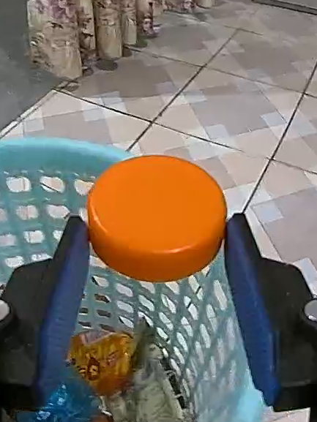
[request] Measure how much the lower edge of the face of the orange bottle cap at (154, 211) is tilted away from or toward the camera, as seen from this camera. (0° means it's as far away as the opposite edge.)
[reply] Toward by 39 degrees.
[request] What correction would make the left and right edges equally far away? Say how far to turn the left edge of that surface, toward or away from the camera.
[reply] Turn it away from the camera by 1 degree.
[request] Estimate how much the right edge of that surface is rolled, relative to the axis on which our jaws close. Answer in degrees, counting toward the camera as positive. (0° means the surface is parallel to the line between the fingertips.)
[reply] -1
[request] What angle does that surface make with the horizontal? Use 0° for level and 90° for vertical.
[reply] 4 degrees.
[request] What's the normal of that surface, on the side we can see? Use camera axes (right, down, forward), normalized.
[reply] [0.02, -0.62, -0.78]
